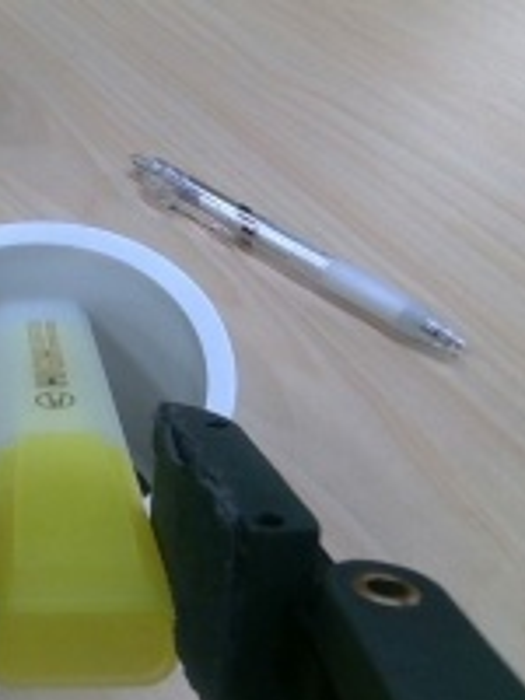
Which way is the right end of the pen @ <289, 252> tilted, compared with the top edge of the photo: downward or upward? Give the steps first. Ends: right <463, 348>; left <129, 165>
Result: downward
